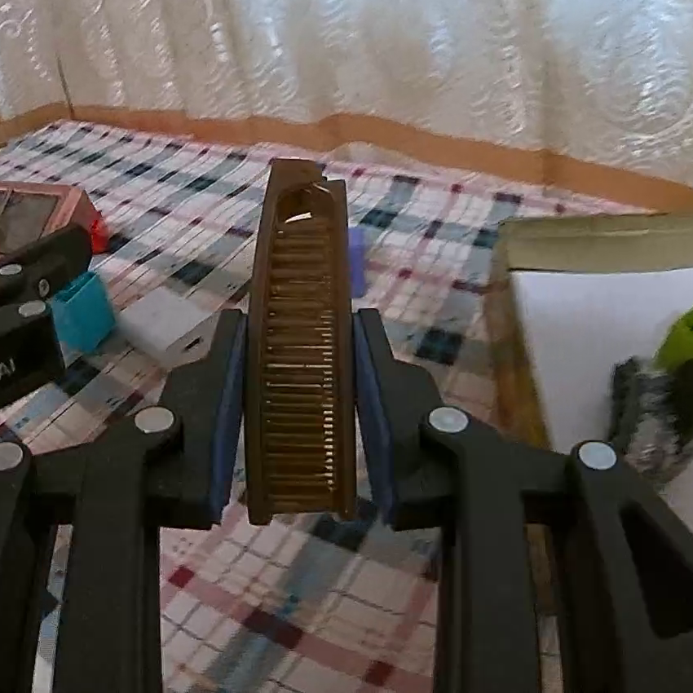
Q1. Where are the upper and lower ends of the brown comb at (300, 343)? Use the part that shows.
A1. (305, 159) and (293, 524)

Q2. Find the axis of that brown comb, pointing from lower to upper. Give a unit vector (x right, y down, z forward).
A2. [-0.02, -0.93, 0.37]

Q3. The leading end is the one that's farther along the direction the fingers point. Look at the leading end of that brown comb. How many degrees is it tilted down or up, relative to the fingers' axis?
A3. Up by 36°.

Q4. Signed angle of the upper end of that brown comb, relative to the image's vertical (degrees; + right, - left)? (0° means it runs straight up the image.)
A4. 2

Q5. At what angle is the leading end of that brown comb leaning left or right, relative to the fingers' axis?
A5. Right by 2°.

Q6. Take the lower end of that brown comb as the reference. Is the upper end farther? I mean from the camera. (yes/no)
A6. Yes.

